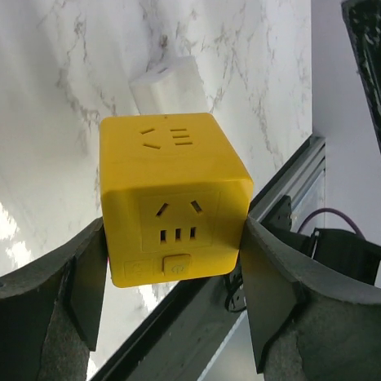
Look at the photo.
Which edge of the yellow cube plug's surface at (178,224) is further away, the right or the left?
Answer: The right edge
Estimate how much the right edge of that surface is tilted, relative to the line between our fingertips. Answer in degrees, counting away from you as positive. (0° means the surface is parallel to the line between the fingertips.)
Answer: 11
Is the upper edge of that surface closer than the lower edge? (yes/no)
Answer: Yes
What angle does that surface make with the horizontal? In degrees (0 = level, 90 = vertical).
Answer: 43°
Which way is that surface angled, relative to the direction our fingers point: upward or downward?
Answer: Upward
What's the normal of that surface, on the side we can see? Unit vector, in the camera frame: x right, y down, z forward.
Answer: (0.21, 0.56, -0.80)
